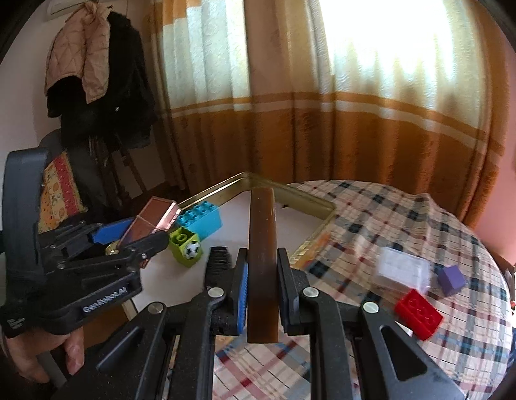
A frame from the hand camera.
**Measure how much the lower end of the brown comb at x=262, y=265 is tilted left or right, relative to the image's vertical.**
0 degrees.

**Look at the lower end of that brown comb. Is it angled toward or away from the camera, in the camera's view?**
Toward the camera.

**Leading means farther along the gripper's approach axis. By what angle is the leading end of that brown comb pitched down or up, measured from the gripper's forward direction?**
Up by 39 degrees.

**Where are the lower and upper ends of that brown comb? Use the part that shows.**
x=263, y=343 and x=262, y=187

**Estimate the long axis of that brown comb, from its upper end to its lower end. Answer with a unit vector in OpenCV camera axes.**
(-0.01, 0.80, -0.60)

